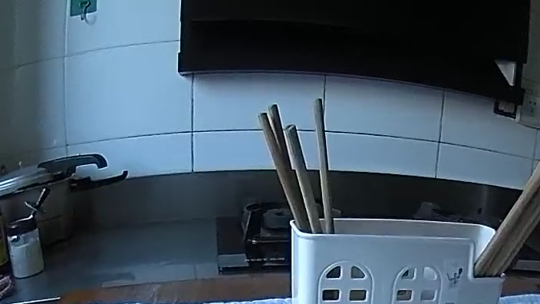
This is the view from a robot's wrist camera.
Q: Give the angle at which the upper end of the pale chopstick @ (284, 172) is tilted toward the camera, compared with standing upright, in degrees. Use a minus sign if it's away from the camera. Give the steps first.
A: Ends: upper (261, 112); lower (306, 232)
Axis, lower to upper (right, down, forward): [-0.34, -0.94, 0.03]
Up: [0.01, -1.00, -0.05]
Result: -4
